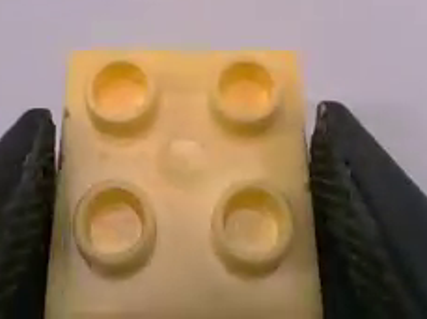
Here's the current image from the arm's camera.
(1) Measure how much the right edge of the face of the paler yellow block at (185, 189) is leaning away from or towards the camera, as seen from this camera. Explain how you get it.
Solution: Normal (right, down, forward): x=0.05, y=-0.33, z=-0.94
Result: away by 1 deg
